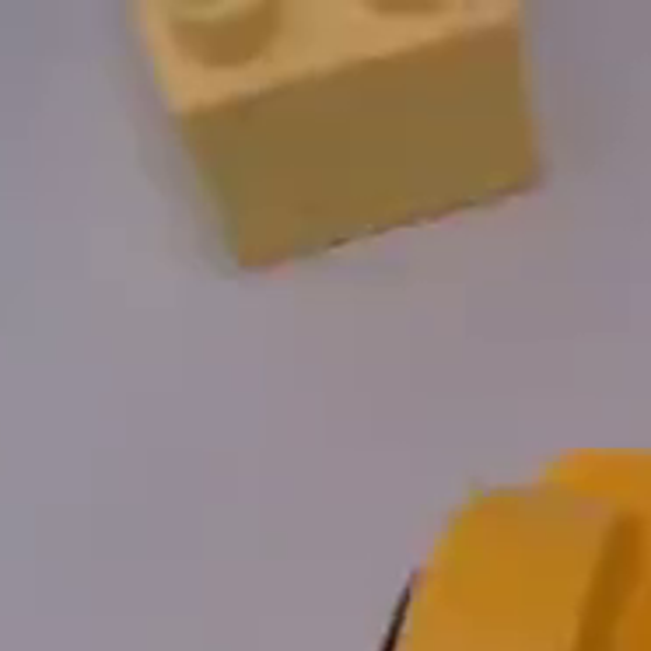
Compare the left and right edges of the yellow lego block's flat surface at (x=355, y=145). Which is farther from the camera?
the right edge
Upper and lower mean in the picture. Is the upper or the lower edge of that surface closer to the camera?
the upper edge
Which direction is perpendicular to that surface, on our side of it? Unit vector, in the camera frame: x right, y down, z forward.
[0.20, 0.66, -0.72]
